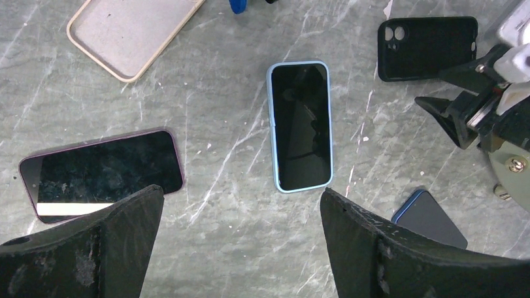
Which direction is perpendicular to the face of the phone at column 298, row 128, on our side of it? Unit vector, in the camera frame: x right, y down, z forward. x=0.30, y=0.13, z=-0.94
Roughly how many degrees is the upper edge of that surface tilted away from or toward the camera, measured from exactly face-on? Toward by 4 degrees.
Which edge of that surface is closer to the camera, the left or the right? Left.
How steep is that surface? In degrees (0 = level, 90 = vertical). 0 degrees.
